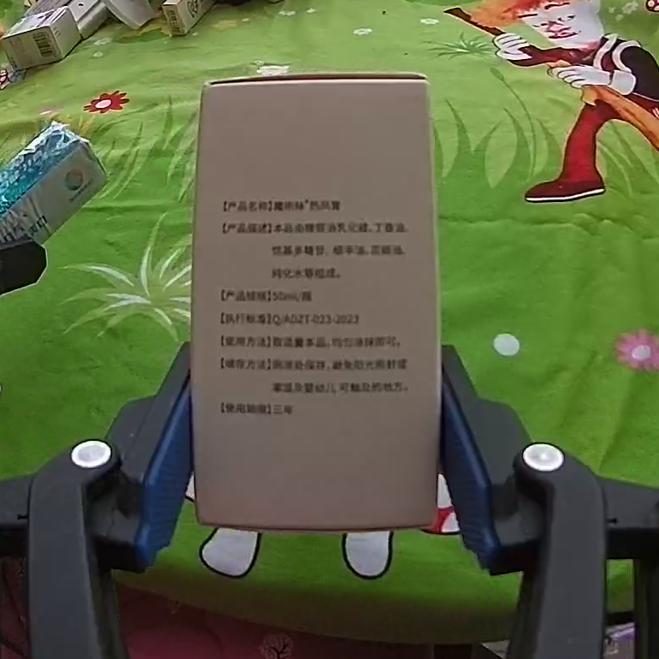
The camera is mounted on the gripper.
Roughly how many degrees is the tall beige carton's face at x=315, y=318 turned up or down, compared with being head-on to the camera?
Up by 2 degrees.
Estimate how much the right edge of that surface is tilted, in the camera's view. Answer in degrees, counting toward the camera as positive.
2
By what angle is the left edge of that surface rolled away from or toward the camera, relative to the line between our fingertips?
Away from the camera by 2 degrees.
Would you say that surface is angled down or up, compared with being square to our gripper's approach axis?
Up.
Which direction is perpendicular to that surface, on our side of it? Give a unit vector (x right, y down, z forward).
x=-0.01, y=-0.01, z=-1.00
